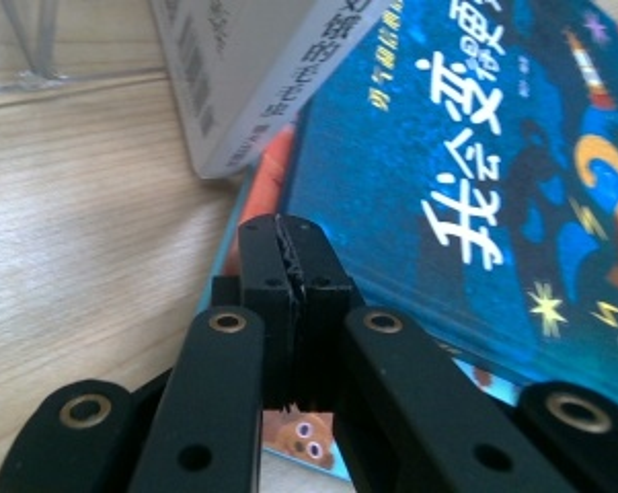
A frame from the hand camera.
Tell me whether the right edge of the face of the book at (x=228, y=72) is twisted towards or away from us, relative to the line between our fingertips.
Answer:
Towards
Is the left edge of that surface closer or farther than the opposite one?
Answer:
Farther
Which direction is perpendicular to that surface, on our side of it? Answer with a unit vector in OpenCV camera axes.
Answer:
(-0.82, 0.16, -0.55)
